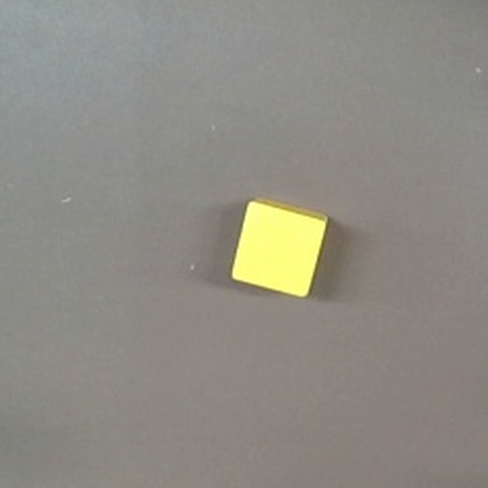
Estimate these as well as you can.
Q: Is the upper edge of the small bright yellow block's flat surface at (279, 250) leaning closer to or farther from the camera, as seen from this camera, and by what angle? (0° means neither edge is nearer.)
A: closer to the camera by 6 deg
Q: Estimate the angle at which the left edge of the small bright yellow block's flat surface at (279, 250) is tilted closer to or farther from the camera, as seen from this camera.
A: farther from the camera by 3 deg
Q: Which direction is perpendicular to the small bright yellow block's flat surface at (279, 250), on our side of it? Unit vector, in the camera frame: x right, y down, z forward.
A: (-0.10, 0.09, -0.99)
